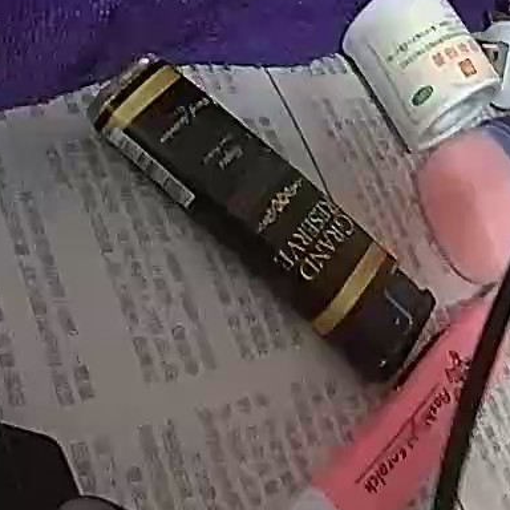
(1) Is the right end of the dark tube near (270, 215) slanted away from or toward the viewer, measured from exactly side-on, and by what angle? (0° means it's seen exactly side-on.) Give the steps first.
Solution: Ends: right (423, 352); left (109, 84)
Axis, left to right (right, down, forward): [0.77, 0.64, 0.04]
Result: 2 deg away from the viewer.
